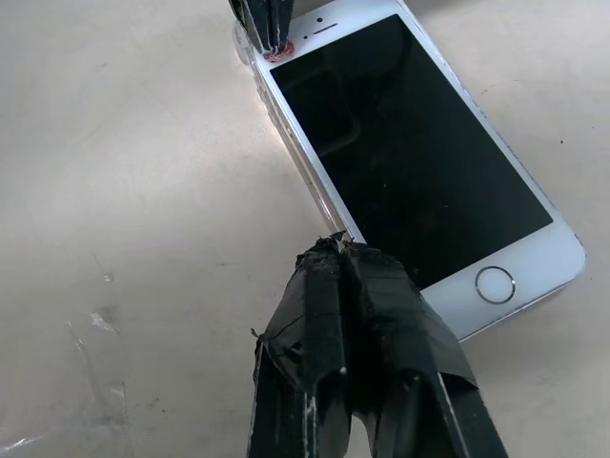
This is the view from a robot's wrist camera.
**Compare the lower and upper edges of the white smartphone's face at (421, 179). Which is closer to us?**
Lower.

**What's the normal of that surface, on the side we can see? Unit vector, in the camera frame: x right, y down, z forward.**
(-0.06, -0.29, -0.96)

